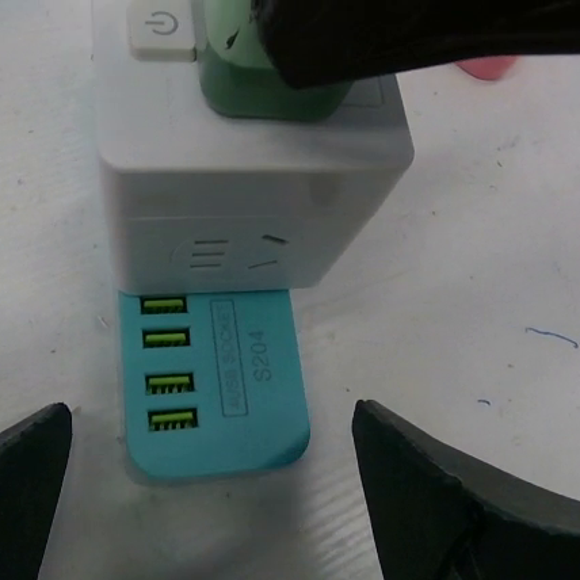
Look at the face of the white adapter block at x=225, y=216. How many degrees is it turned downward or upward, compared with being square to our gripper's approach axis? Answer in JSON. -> {"direction": "down", "degrees": 24}
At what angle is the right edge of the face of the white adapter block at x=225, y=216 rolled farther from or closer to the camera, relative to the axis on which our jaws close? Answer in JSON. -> {"direction": "farther", "degrees": 7}
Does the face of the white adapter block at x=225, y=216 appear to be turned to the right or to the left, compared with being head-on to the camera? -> right
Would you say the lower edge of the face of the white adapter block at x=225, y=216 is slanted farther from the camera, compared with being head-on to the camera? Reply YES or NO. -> YES
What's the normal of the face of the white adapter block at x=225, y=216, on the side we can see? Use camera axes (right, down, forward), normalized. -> (0.15, 0.92, -0.36)
